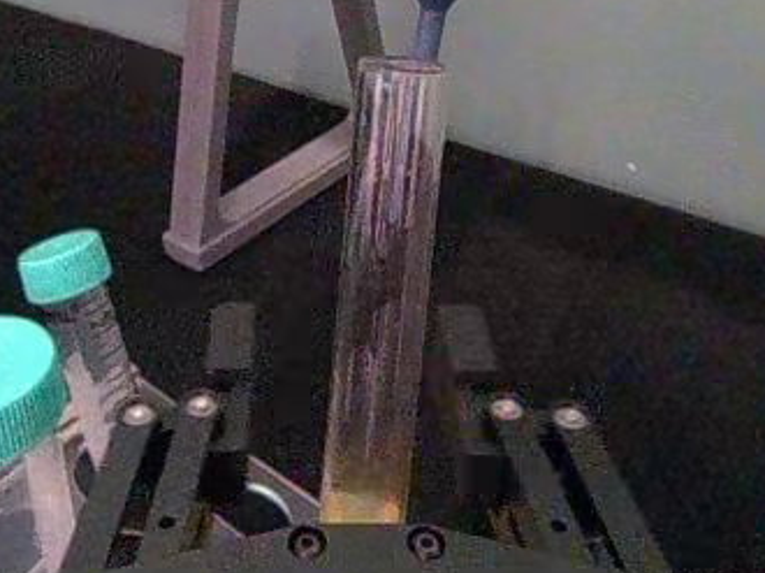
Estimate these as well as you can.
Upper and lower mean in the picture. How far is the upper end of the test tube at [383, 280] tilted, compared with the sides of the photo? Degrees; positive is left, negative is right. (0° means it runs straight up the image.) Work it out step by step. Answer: Ends: upper [404, 58]; lower [358, 527]
Result: -6
